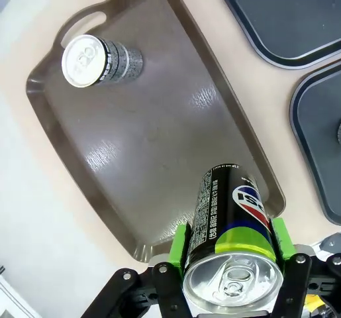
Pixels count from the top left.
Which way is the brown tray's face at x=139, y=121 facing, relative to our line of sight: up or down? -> Down
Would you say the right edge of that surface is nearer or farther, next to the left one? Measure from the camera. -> Nearer
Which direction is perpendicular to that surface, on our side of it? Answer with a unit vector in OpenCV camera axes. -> (-0.22, 0.36, -0.91)
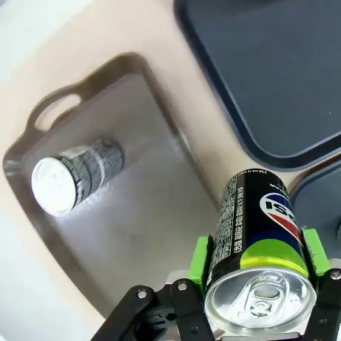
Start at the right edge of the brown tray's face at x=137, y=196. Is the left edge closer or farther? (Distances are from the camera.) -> Farther
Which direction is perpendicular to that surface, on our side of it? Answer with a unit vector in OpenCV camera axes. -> (-0.24, 0.30, -0.92)
